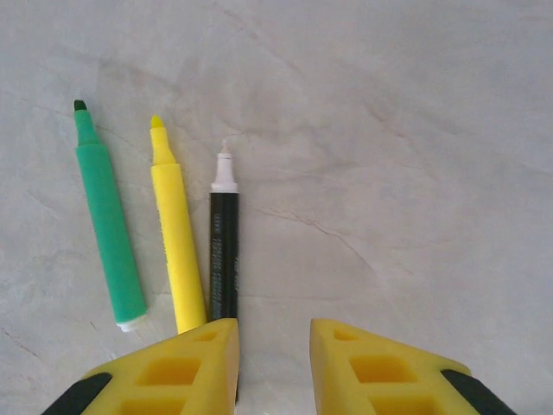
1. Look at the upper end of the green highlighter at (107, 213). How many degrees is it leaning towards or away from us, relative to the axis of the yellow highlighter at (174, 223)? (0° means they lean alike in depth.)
Away by 2 deg.
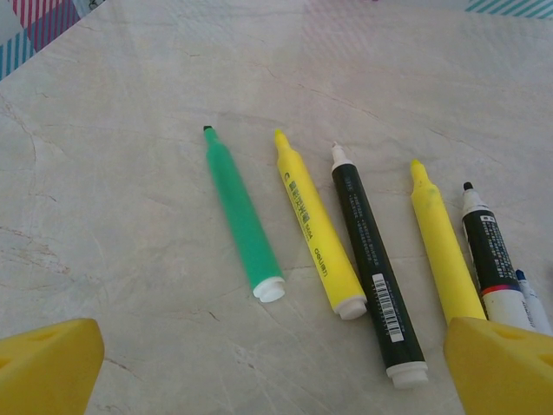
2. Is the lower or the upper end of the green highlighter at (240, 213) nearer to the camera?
Lower.
